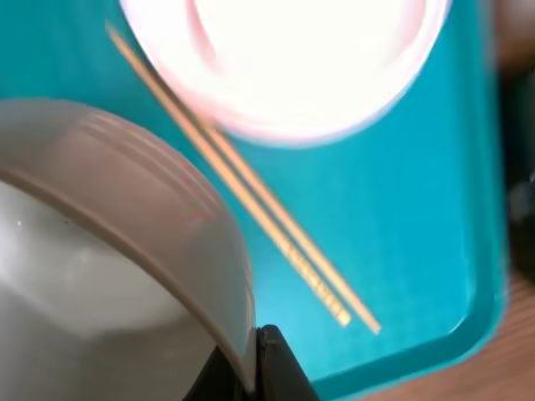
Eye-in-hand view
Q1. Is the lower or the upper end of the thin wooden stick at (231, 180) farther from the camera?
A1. Lower.

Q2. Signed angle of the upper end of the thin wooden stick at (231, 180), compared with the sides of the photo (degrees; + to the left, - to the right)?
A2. 39

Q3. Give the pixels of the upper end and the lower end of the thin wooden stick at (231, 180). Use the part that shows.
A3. (103, 24) and (349, 323)

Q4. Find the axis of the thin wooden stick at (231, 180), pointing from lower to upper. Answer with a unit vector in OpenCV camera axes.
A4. x=-0.60, y=-0.75, z=-0.28

